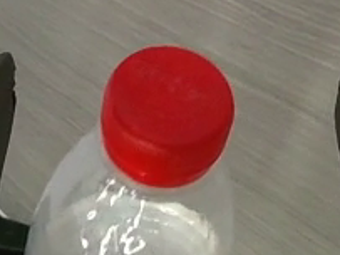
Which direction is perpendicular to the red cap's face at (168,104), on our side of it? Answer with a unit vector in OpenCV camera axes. x=0.11, y=-0.45, z=-0.89
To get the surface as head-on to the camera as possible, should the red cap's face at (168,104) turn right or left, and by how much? Turn it left by 7 degrees
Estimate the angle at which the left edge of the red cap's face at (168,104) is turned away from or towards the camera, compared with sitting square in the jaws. Towards the camera by 7 degrees
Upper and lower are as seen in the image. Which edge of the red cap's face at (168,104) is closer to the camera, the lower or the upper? The lower edge
